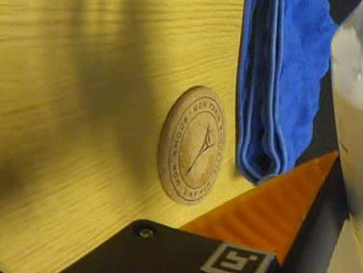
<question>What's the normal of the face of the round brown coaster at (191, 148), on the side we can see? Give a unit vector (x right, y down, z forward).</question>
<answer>x=0.81, y=0.25, z=-0.53</answer>
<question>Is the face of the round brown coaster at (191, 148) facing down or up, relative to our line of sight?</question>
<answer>Down.</answer>
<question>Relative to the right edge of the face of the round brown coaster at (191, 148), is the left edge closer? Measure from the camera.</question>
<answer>Yes.</answer>
